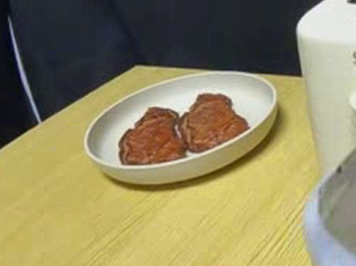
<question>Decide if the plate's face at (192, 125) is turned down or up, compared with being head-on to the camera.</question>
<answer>up</answer>
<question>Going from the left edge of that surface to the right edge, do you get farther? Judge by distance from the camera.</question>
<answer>no</answer>
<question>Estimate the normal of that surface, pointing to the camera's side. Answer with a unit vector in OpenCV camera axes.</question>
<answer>(-0.31, -0.81, -0.50)</answer>
